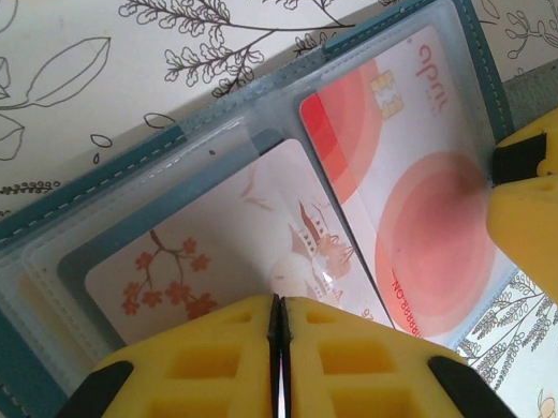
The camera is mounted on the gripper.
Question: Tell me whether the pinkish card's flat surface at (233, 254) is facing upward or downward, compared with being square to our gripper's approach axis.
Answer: up

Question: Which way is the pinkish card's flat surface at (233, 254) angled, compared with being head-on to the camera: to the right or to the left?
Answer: right

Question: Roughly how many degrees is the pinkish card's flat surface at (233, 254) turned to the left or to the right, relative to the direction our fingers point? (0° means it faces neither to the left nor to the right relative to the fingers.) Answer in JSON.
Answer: {"direction": "right", "degrees": 26}

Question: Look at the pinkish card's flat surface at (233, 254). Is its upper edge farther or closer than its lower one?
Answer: closer

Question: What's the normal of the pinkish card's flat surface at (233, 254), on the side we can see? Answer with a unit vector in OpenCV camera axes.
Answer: (0.41, 0.14, -0.90)

